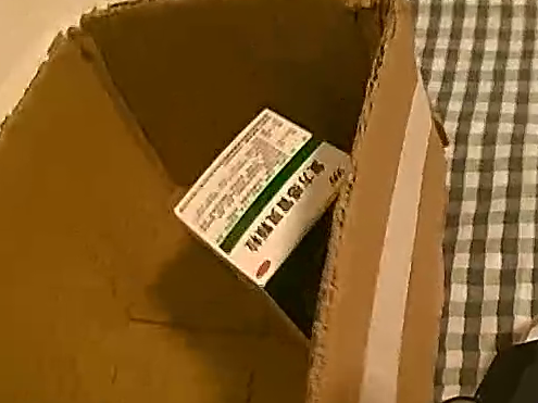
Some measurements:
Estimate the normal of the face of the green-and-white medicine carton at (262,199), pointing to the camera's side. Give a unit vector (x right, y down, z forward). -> x=-0.39, y=-0.57, z=-0.72
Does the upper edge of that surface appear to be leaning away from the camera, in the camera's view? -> Yes.
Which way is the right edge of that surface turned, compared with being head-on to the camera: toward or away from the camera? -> Toward.
